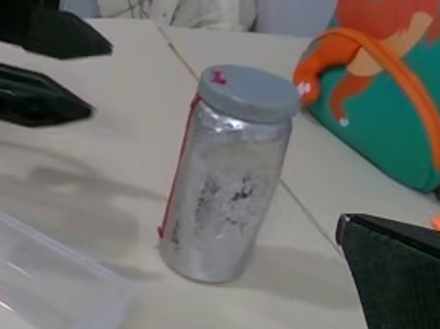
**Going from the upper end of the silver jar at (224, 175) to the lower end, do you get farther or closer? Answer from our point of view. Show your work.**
Ends: lower (195, 280); upper (253, 68)
Axis, upper to lower (right, down, forward): (-0.23, 0.88, 0.42)
Result: farther

